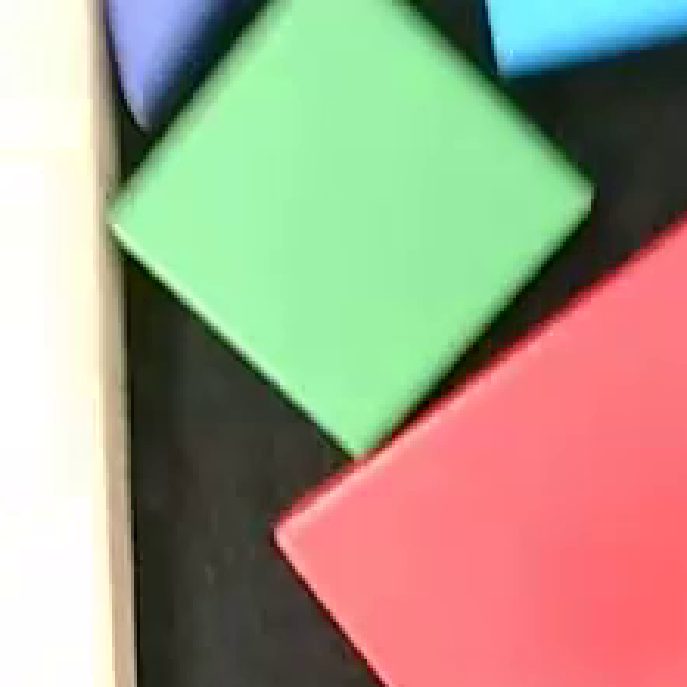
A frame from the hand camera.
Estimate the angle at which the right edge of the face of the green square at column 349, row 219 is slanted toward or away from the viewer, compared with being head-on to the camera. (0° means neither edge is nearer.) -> 6 deg toward the viewer
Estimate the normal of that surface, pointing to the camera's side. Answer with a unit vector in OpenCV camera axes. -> [-0.10, 0.10, -0.99]
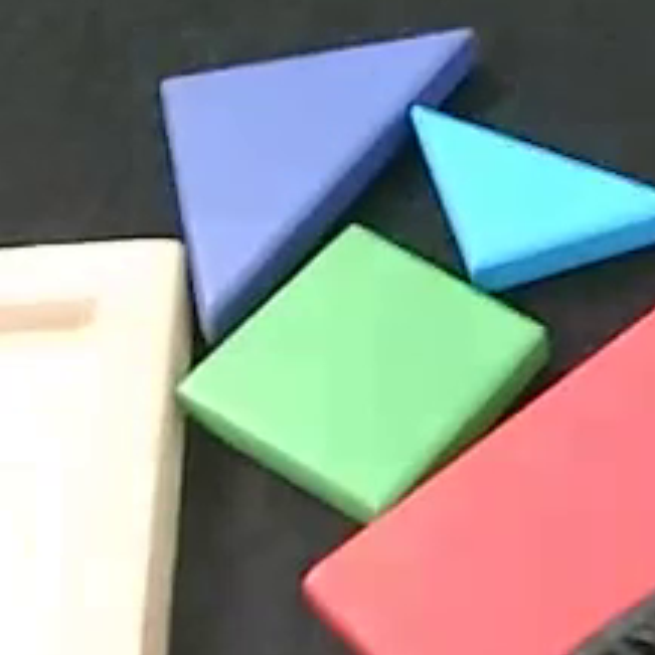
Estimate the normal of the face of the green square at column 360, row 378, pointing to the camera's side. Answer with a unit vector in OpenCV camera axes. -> [-0.23, -0.47, -0.85]
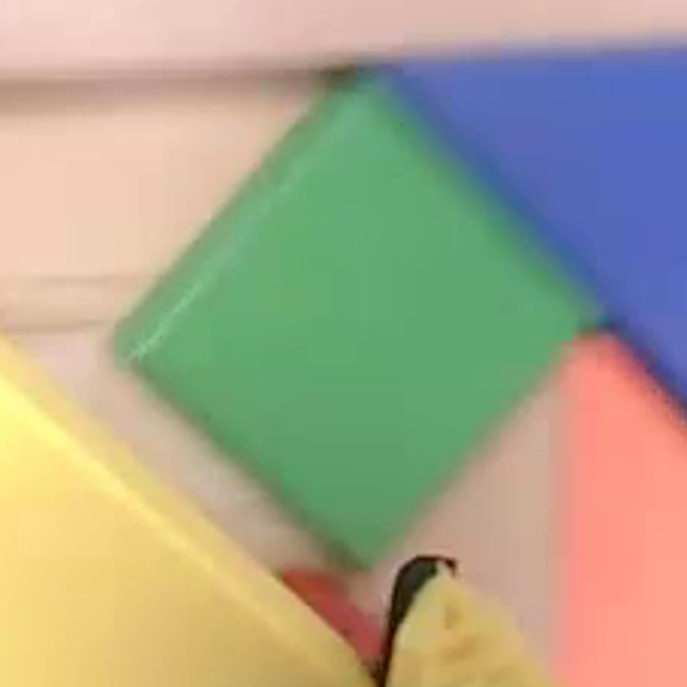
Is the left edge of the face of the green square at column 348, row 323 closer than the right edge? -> Yes
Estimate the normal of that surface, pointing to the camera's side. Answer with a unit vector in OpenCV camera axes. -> [0.43, 0.15, -0.89]
